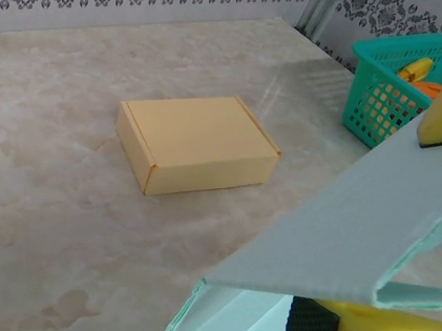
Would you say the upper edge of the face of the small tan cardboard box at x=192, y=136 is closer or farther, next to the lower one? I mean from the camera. farther
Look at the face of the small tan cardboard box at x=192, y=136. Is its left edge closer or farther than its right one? closer
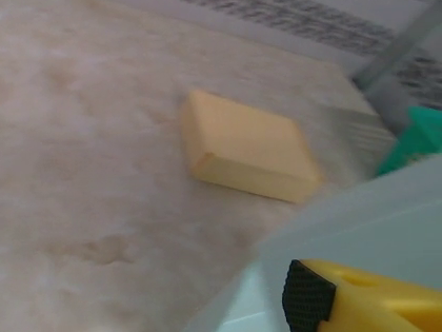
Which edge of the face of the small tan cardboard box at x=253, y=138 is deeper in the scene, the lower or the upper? the upper edge
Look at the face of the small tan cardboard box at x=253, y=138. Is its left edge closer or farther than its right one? closer
